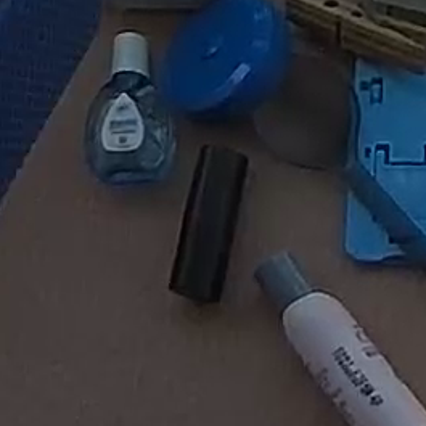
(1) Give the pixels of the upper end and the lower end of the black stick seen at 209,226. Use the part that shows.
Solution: 227,148 and 192,303
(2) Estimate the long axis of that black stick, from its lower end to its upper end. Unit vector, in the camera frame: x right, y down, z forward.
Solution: [0.24, -0.94, 0.24]
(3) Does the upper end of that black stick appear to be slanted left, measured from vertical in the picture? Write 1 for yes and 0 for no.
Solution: 0
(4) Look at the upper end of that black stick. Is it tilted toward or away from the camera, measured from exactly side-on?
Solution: away from the camera
